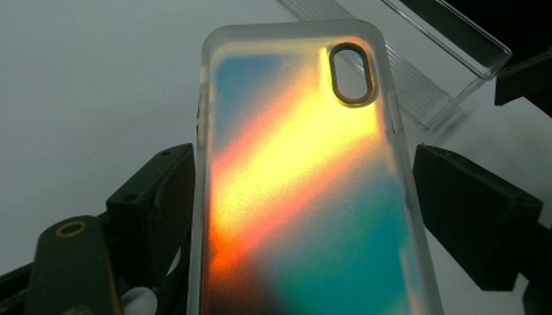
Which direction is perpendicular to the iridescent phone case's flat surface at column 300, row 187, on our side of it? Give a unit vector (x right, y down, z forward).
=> (-0.04, -0.27, -0.96)
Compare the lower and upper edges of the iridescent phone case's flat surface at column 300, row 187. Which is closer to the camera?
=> the lower edge
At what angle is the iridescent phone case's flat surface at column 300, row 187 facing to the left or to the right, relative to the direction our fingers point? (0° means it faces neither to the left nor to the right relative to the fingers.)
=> 3 degrees to the left
